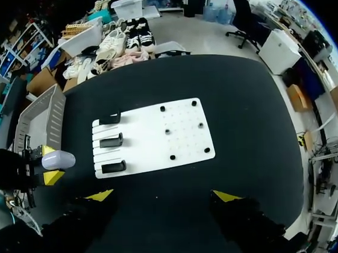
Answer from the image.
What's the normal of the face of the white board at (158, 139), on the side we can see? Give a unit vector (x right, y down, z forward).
(-0.02, -0.33, -0.94)
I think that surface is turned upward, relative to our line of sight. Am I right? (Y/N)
Y
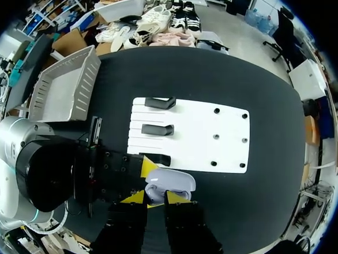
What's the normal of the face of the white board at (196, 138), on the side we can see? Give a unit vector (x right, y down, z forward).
(-0.04, -0.16, -0.99)
